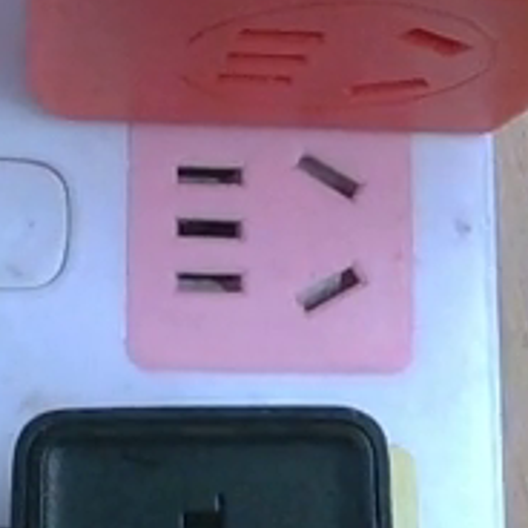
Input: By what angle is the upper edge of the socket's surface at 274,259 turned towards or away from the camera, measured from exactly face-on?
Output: 7° away
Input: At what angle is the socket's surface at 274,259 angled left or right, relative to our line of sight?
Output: 8° right
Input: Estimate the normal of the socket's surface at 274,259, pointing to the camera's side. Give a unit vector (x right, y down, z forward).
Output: (0.13, -0.11, -0.99)
